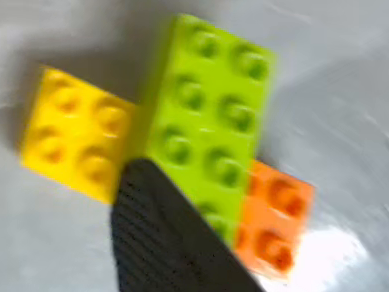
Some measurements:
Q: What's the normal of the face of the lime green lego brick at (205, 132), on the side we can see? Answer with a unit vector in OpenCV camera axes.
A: [0.41, 0.09, -0.91]
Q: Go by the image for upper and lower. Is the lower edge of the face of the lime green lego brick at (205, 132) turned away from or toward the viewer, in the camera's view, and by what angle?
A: Away by 5°.
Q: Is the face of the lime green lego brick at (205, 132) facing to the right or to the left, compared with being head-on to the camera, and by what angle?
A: Right by 25°.
